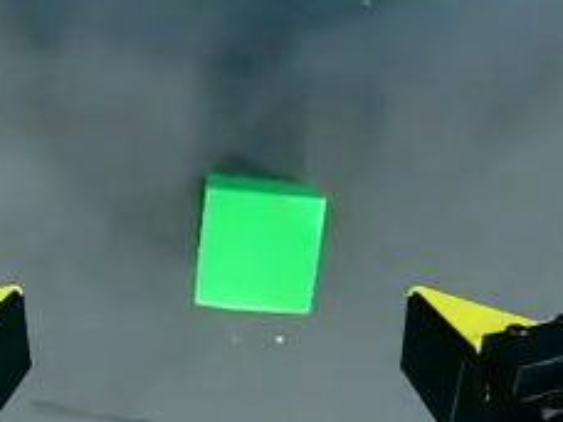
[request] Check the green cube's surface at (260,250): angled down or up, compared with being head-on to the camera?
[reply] Down.
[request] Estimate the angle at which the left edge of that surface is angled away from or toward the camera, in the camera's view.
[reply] Toward the camera by 6 degrees.
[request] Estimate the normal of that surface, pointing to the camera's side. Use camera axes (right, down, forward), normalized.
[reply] [0.13, 0.18, -0.97]
